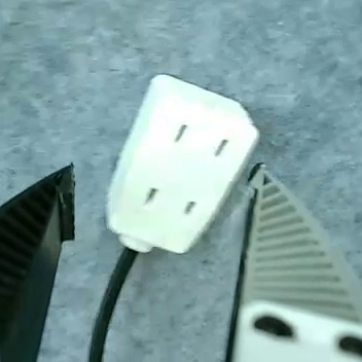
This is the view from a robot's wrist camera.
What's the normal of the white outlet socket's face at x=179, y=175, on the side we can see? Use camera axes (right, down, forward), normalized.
(0.04, 0.53, -0.85)
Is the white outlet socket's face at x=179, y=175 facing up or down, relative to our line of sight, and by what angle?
31° down.
